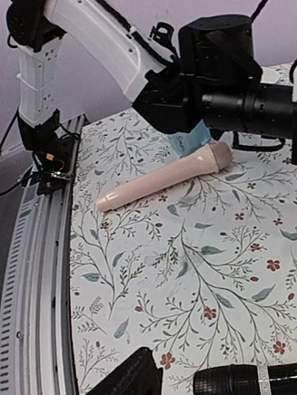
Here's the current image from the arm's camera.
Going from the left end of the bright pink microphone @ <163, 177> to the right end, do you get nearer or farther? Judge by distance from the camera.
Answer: Nearer.
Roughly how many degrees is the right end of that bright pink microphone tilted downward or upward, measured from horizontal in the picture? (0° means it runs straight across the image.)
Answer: Up by 23°.
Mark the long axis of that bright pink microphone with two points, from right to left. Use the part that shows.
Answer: <230, 150> and <97, 207>
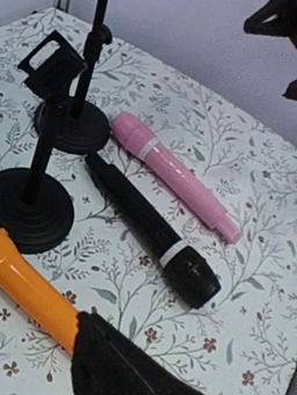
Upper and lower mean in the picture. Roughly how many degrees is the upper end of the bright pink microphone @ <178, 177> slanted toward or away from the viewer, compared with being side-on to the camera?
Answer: Away by 8°.
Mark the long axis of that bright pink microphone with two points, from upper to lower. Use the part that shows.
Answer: <115, 117> and <238, 240>
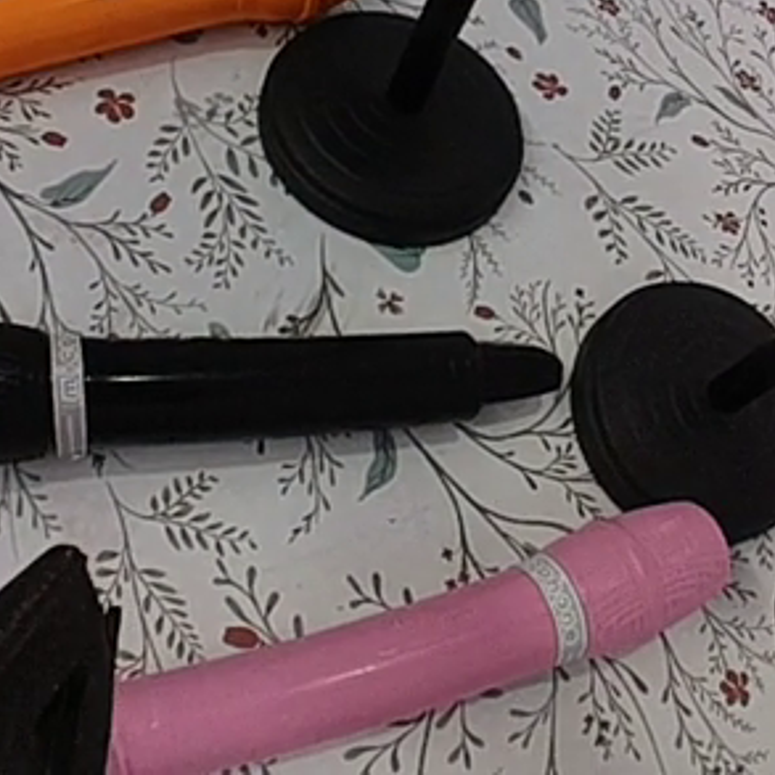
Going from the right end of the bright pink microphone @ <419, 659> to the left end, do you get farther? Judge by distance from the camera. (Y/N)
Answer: N
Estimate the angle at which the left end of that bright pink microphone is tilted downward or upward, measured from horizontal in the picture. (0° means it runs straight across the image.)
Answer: Down by 18°.
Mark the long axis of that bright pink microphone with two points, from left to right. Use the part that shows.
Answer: <100, 742> and <724, 538>
